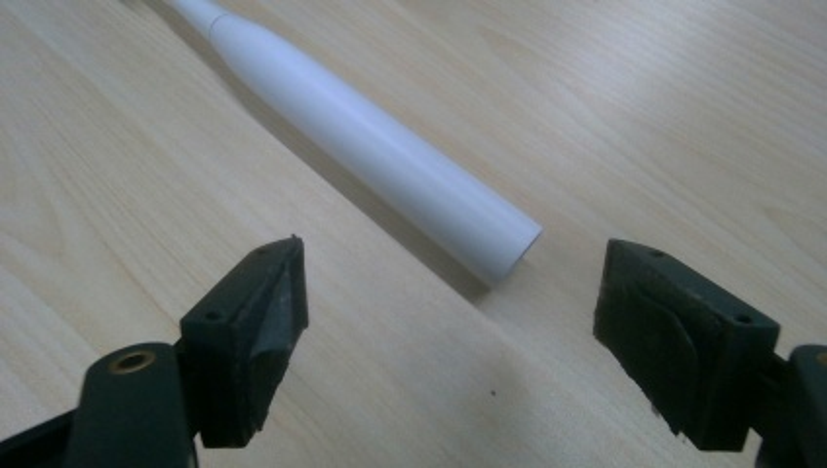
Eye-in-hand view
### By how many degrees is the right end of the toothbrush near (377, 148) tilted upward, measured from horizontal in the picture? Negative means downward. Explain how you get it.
Ends: right (520, 258); left (210, 20)
Result: -38

